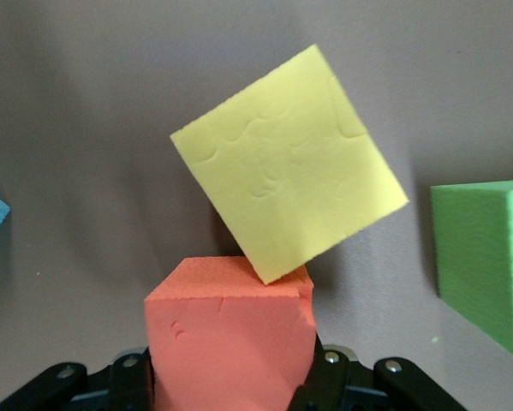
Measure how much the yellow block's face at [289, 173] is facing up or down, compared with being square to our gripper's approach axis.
2° up

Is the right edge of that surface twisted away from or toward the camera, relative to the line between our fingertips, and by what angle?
4° toward the camera

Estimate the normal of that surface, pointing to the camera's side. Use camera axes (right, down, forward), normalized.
x=-0.08, y=0.08, z=-0.99

